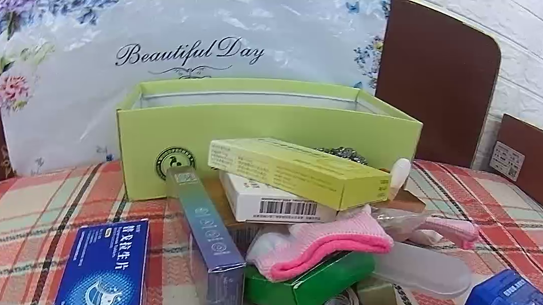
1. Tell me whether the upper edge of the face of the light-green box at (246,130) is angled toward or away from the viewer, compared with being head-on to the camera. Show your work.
Normal (right, down, forward): x=0.19, y=0.34, z=-0.92
Result: Toward the viewer
